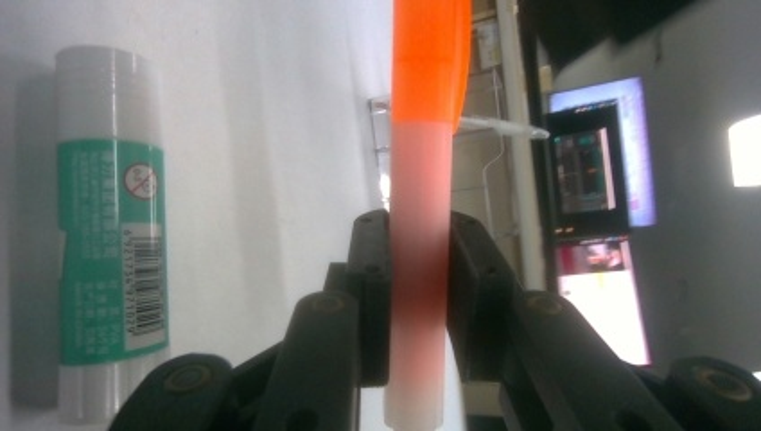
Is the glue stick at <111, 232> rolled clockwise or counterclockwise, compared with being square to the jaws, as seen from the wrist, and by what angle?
5° counterclockwise
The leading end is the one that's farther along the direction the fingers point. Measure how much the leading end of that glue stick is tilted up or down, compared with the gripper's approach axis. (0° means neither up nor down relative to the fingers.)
68° up
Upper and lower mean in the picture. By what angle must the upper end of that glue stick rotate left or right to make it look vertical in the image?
turn it 1° right
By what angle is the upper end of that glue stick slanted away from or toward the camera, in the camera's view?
5° away from the camera
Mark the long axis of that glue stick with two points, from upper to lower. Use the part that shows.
<108, 47> and <115, 420>
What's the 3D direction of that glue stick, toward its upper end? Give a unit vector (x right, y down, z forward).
(-0.07, -0.99, 0.08)
